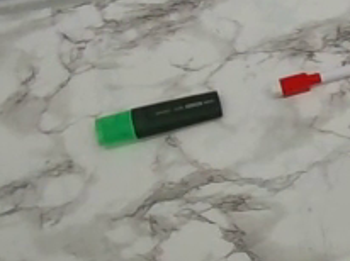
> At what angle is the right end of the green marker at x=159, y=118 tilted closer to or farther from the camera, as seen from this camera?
8° closer
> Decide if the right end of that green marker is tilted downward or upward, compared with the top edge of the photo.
up
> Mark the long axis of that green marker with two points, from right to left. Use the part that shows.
x=220, y=103 and x=95, y=134
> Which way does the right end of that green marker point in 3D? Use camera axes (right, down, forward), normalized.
(0.96, -0.25, -0.12)
